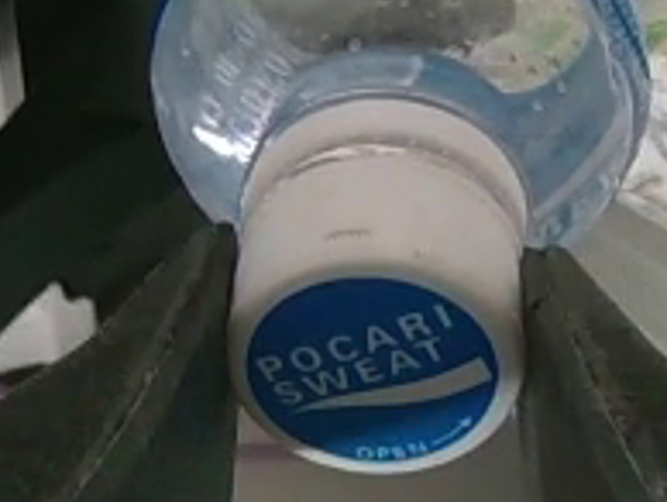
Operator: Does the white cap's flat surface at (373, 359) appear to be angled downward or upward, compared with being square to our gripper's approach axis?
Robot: Up.
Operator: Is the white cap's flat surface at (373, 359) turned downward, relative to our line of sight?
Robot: Yes.
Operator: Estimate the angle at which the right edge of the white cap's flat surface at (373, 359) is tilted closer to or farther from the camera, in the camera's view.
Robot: Closer by 4°.
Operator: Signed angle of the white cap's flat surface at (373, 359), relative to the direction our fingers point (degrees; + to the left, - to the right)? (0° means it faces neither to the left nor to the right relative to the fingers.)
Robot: 2
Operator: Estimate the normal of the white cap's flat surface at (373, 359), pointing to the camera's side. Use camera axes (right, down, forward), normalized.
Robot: (-0.08, 0.56, -0.82)
